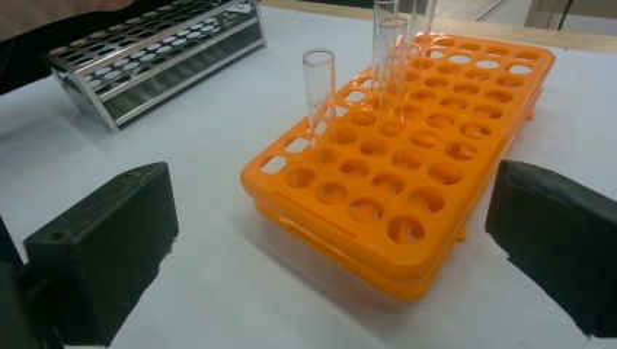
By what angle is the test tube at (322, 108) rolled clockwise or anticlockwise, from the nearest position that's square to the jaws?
6° anticlockwise
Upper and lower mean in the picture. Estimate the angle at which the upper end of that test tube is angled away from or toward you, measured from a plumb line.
5° toward
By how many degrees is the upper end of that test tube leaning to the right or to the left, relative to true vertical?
2° right
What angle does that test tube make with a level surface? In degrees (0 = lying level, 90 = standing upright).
84°
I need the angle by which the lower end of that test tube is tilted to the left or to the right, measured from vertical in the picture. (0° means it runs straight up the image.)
4° right
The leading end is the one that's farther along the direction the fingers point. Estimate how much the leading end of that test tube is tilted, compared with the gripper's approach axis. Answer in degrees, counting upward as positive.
-59
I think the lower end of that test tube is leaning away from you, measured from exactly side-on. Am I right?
yes
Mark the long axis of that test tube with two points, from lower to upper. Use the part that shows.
(326, 164) and (318, 48)
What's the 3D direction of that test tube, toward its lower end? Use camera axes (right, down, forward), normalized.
(0.08, 0.65, 0.75)
